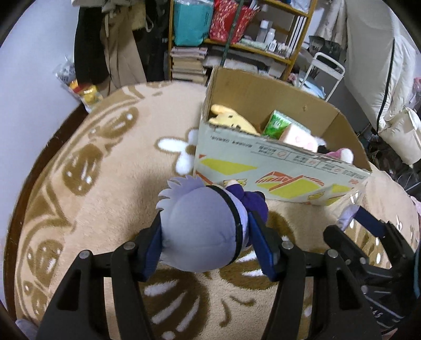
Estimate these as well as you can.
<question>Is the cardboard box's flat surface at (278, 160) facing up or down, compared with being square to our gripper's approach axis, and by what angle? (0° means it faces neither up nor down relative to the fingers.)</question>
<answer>42 degrees down</answer>
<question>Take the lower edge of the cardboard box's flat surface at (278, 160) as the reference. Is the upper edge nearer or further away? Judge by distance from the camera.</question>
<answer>nearer</answer>
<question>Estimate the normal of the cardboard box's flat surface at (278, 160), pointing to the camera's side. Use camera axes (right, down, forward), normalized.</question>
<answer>[-0.10, 0.83, -0.54]</answer>
